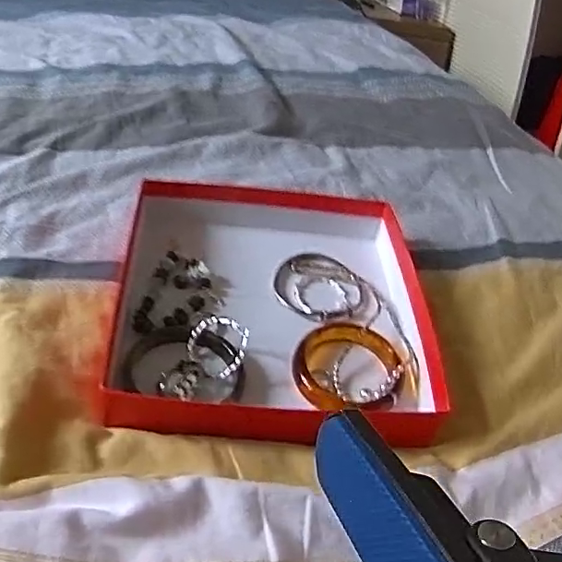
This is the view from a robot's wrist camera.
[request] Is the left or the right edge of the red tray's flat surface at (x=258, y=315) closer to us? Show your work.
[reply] Normal (right, down, forward): (0.20, -0.73, -0.65)
Result: Left
